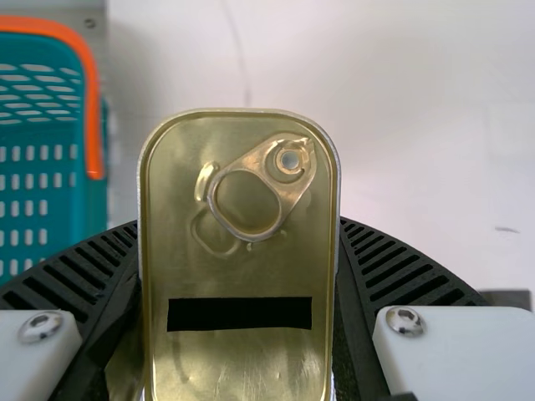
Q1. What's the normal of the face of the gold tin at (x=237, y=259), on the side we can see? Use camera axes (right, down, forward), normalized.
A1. (0.06, 0.06, -1.00)

